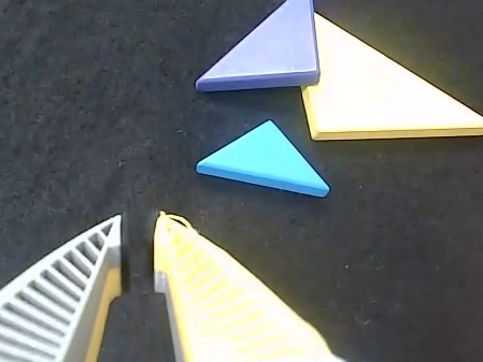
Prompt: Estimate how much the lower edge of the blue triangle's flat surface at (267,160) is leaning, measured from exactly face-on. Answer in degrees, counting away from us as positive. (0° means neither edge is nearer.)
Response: -23

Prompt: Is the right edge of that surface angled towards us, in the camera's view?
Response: no

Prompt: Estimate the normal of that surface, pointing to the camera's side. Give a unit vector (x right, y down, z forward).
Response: [0.15, -0.34, -0.93]

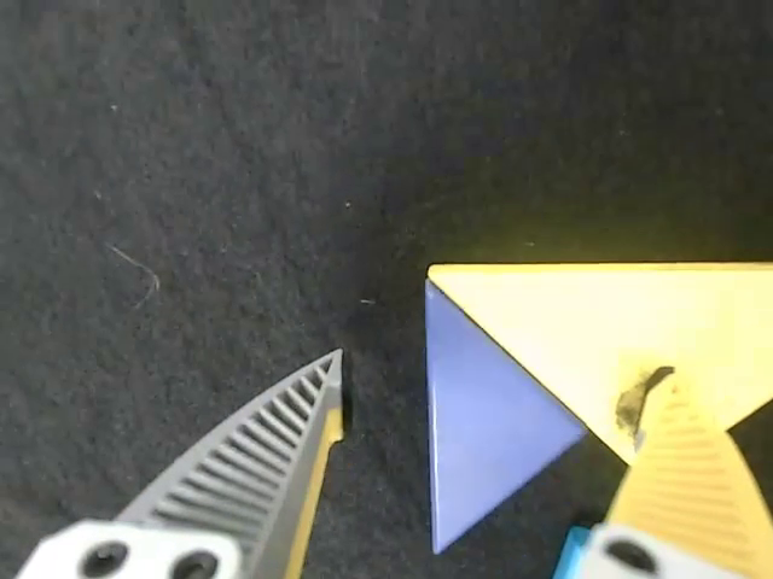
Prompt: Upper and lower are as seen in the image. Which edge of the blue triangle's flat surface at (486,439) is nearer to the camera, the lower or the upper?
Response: upper

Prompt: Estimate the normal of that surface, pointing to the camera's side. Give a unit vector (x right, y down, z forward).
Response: [-0.07, 0.30, -0.95]

